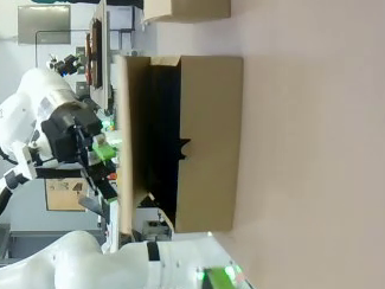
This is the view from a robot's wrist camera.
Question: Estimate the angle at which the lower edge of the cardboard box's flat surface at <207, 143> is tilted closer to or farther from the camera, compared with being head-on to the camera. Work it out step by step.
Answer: Normal (right, down, forward): x=0.29, y=0.22, z=-0.93
Result: 13 deg farther.

